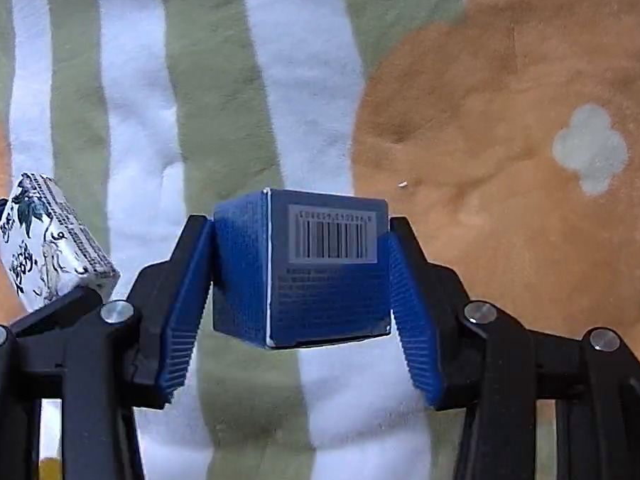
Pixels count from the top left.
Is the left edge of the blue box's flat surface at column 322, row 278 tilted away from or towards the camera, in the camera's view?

towards the camera

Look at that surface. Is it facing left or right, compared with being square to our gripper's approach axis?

right

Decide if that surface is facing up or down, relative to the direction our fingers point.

up

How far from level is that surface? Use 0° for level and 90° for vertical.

46 deg

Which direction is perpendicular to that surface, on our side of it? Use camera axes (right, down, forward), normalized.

(0.48, -0.10, -0.87)

